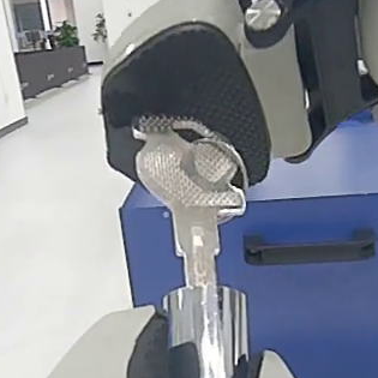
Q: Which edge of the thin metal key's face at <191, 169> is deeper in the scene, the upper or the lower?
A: the upper edge
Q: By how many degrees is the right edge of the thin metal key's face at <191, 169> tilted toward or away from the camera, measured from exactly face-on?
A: away from the camera by 5°
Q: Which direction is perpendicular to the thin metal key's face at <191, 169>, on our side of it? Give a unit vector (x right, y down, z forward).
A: [0.08, -0.27, -0.96]
